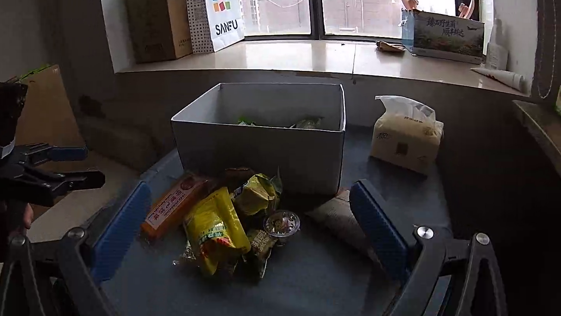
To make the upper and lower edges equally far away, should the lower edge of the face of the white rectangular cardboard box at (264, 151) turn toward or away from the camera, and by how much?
turn it 34° toward the camera

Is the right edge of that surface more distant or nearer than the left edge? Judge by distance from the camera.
nearer

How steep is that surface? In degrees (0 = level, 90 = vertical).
89°

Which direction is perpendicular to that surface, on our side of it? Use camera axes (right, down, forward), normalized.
(-0.21, 0.57, -0.79)

